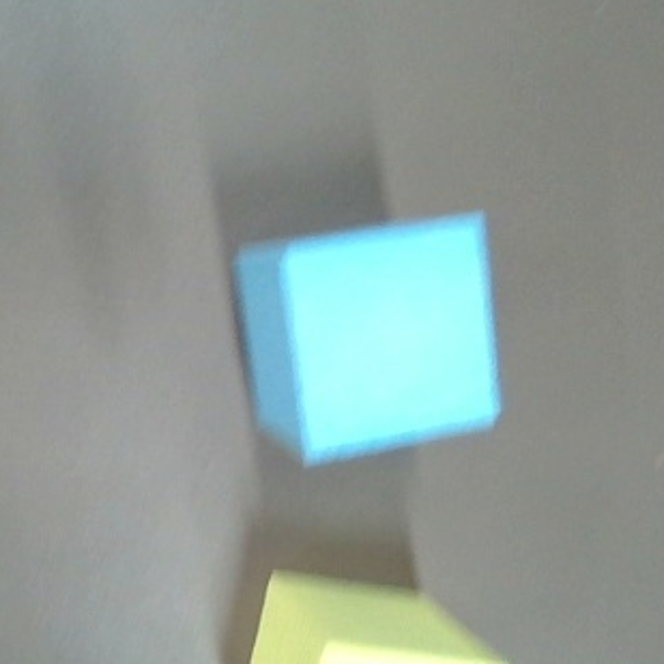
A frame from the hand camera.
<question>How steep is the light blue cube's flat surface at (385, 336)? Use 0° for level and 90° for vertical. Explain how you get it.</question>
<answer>Normal (right, down, forward): x=0.34, y=0.09, z=-0.94
Up: x=0.34, y=0.08, z=-0.94
Result: 1 degree.</answer>
